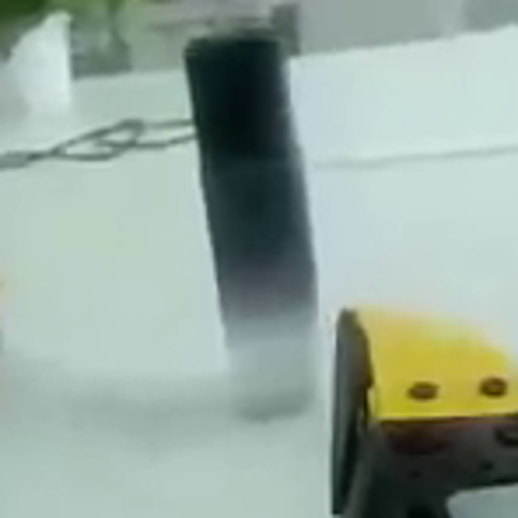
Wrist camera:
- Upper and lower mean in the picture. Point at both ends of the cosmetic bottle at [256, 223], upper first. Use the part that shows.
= [225, 32] and [281, 413]
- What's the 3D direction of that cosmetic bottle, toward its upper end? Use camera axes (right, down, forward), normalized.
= (-0.14, -0.93, -0.34)
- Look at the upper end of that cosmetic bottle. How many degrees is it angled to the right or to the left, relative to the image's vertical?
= left by 8 degrees
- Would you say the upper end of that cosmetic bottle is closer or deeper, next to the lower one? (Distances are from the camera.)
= closer
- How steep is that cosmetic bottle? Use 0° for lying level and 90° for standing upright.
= 88 degrees
